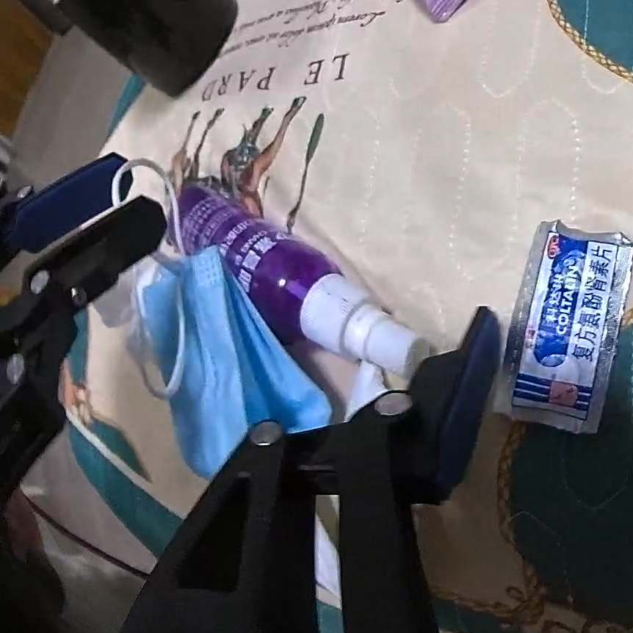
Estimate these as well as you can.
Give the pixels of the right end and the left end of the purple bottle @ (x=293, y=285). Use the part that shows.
(x=418, y=365) and (x=180, y=191)
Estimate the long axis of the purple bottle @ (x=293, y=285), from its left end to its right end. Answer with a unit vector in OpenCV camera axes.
x=0.72, y=0.47, z=-0.51
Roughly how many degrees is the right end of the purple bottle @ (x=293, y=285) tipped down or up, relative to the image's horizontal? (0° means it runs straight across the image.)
36 degrees down
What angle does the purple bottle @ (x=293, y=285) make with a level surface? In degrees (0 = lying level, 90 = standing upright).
8 degrees
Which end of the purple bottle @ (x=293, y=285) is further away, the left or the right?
left
